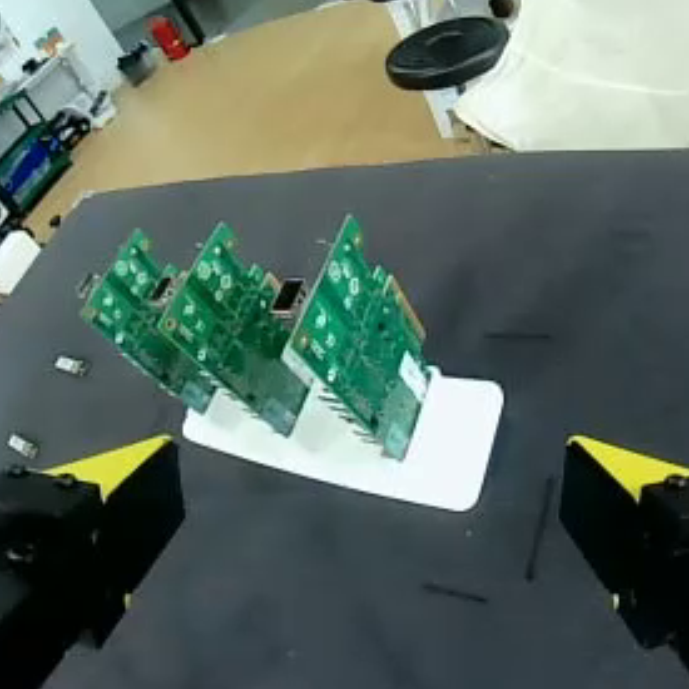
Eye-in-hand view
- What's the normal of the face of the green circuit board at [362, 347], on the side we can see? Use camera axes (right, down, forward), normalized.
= x=0.83, y=0.12, z=-0.55
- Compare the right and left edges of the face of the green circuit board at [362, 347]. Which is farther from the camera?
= Right.
